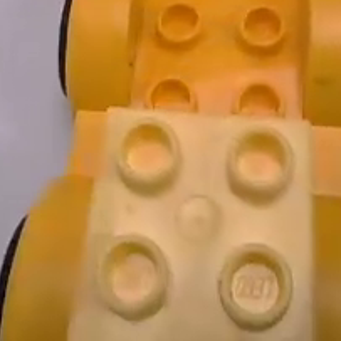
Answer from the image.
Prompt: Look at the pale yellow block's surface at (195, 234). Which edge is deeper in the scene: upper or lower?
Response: The upper edge

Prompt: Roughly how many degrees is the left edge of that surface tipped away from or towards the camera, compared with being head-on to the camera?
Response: Away from the camera by 2°

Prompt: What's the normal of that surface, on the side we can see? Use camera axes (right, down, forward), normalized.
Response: [-0.06, -0.24, -0.97]

